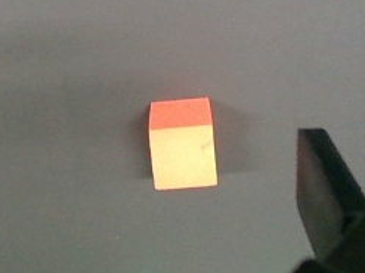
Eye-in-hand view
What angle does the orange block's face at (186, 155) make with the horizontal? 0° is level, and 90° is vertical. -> 1°
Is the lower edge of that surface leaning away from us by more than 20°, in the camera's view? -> Yes
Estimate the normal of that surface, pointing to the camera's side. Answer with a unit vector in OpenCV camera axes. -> (0.04, 0.46, -0.89)
